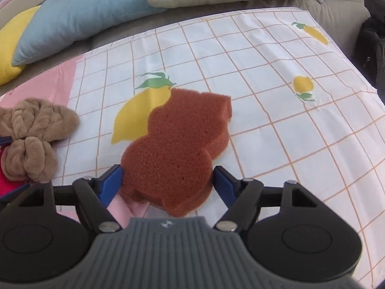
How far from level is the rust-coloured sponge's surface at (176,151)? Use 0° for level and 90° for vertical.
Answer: 4 degrees
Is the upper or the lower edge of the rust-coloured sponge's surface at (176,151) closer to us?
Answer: the lower edge
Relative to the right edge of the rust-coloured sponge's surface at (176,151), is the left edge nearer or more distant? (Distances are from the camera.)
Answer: more distant
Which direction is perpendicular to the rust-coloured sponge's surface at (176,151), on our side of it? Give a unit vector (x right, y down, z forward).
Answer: (-0.07, -0.50, -0.86)
